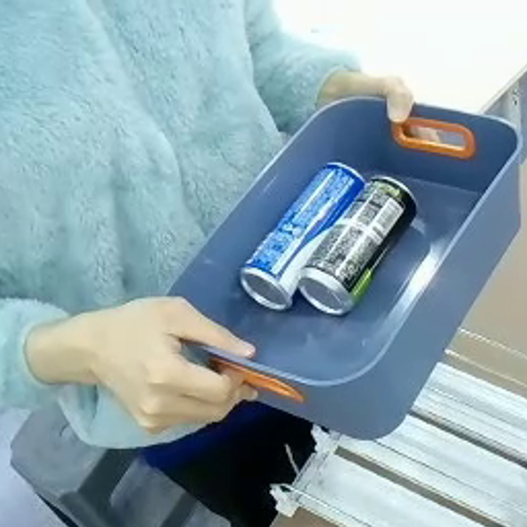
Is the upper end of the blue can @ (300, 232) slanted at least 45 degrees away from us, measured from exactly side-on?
No
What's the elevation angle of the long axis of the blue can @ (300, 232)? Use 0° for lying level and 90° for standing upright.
4 degrees
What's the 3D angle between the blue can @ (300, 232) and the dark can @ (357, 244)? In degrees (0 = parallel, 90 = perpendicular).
3 degrees
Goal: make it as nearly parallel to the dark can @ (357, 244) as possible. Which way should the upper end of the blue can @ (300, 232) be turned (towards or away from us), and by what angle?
Turn it 3 degrees away from us
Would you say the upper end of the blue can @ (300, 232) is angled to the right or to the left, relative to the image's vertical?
Right
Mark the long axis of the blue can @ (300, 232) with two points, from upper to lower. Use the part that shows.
(349, 166) and (252, 298)
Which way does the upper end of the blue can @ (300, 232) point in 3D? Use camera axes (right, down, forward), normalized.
x=0.53, y=-0.75, z=0.39
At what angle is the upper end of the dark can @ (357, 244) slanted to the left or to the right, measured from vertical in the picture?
36 degrees right
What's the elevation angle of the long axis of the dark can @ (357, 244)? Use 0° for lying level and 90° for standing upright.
1 degree
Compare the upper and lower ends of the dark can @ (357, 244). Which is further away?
Upper
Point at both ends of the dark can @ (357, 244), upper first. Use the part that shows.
(402, 184) and (314, 306)
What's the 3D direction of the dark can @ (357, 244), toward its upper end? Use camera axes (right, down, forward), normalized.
x=0.54, y=-0.73, z=0.43
